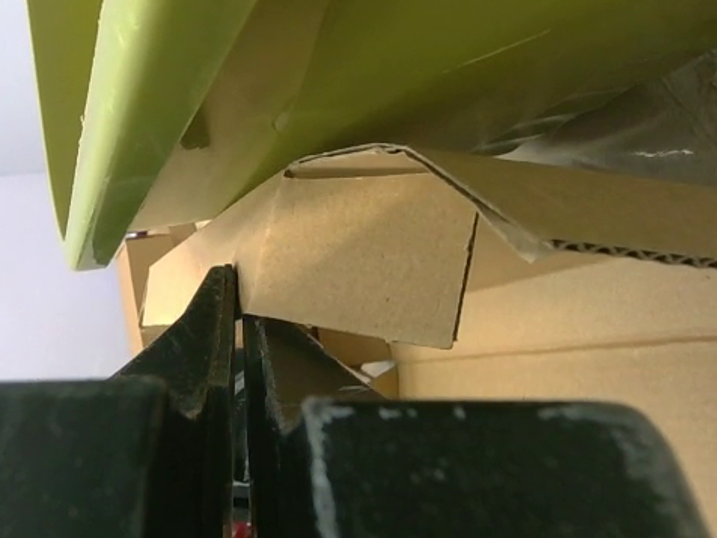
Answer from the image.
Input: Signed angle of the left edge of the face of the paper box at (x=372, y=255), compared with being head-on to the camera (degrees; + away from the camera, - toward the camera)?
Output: 5
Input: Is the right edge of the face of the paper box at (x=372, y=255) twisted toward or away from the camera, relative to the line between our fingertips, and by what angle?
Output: 16 degrees toward
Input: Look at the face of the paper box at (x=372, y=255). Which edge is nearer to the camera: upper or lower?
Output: lower
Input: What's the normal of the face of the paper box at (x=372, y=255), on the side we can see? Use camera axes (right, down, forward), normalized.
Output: (-0.10, -0.22, -0.97)
